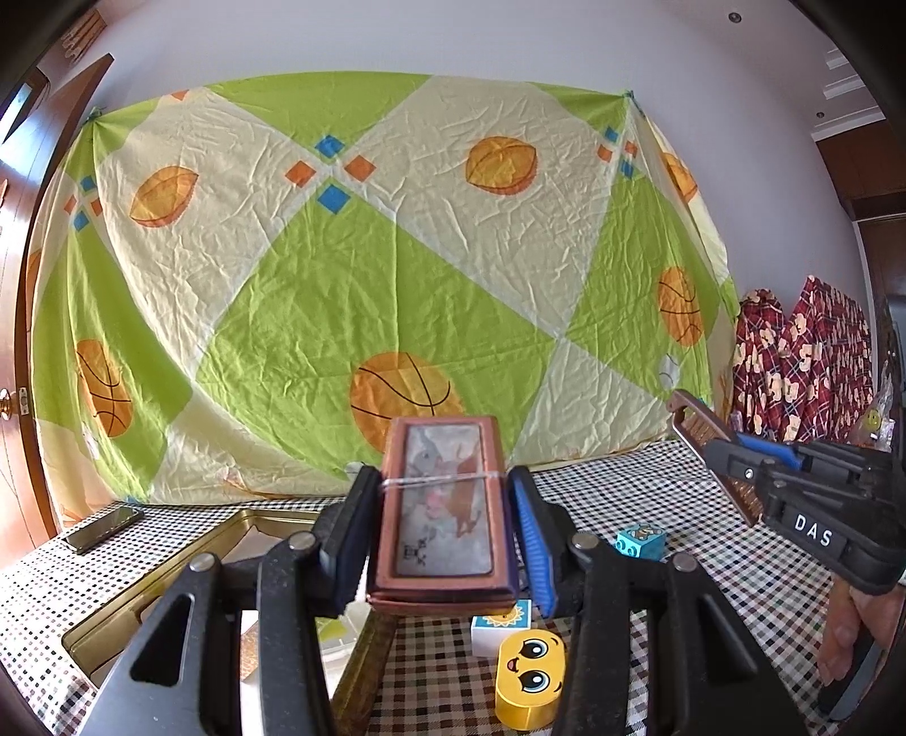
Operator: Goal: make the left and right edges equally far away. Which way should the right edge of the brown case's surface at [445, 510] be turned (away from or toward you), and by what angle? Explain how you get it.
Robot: Normal (right, down, forward): [0.01, -0.80, -0.60]
Result: 0 degrees
